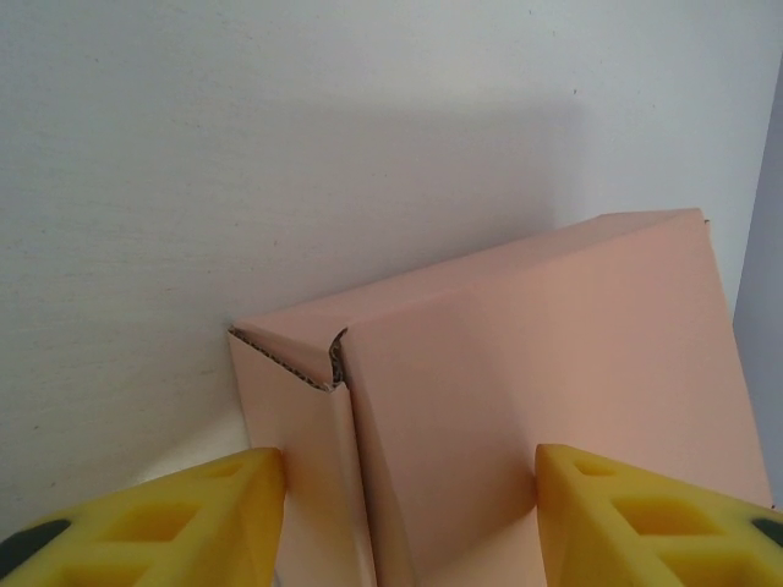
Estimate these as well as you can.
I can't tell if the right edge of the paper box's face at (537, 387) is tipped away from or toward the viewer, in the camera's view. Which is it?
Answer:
Away.
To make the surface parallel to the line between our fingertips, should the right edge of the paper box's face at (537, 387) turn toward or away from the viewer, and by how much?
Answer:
Turn it 35° toward the viewer.
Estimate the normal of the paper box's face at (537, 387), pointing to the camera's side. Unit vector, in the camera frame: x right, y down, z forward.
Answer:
(0.57, -0.08, -0.82)
